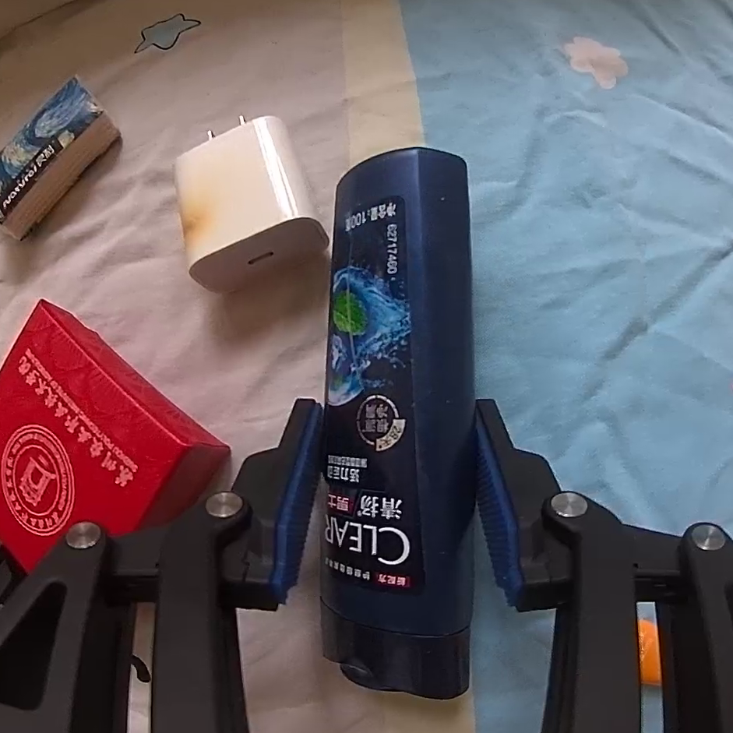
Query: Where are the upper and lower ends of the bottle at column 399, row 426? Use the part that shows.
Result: column 396, row 147 and column 401, row 700
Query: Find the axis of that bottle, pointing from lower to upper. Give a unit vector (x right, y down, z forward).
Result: x=0.00, y=-0.99, z=0.15
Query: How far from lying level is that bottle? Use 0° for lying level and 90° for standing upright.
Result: 1 deg
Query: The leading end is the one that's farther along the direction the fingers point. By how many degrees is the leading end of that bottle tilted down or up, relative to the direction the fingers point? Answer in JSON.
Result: {"direction": "up", "degrees": 58}
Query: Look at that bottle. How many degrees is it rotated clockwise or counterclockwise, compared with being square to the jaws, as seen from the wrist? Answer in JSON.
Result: {"direction": "counterclockwise", "degrees": 1}
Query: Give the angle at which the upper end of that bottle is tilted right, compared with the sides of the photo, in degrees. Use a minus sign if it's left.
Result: -1
